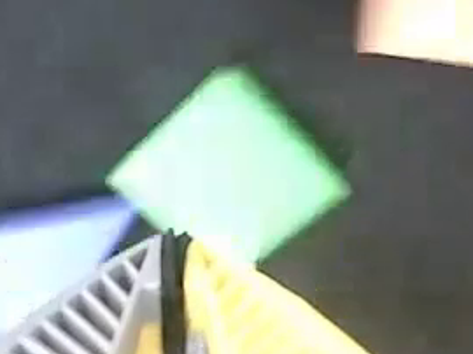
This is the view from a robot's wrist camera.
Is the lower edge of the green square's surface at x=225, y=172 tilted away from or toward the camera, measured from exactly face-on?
Away from the camera.
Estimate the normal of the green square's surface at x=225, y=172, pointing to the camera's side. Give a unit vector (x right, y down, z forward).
(0.01, 0.32, -0.95)
